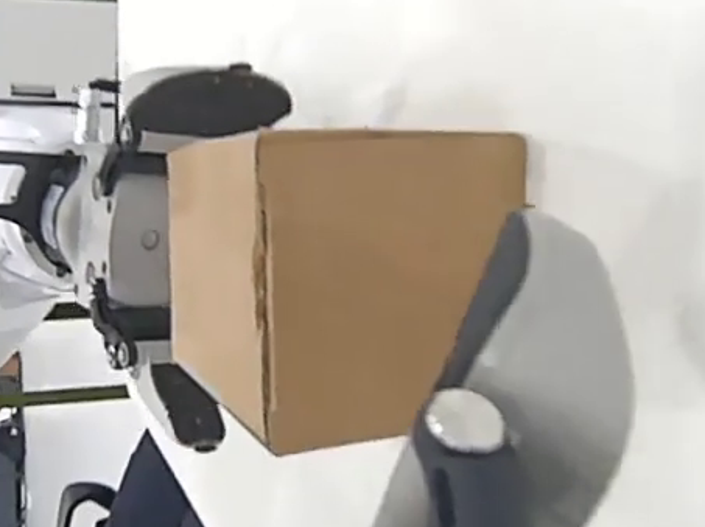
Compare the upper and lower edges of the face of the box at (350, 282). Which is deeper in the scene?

The lower edge.

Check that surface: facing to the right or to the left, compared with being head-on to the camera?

Right.

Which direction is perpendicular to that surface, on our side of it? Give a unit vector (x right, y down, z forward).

(0.40, 0.13, -0.91)

